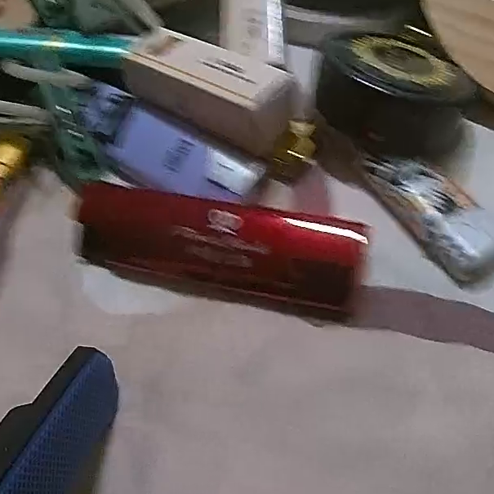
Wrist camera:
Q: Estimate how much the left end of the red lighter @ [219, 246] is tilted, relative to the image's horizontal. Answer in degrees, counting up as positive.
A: 12
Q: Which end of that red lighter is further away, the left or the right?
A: Left.
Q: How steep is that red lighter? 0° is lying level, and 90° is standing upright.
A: 0 deg.
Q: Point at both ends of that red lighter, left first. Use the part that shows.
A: [77, 215] and [362, 275]
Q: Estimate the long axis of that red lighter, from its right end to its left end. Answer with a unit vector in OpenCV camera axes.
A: x=-0.94, y=-0.19, z=0.28
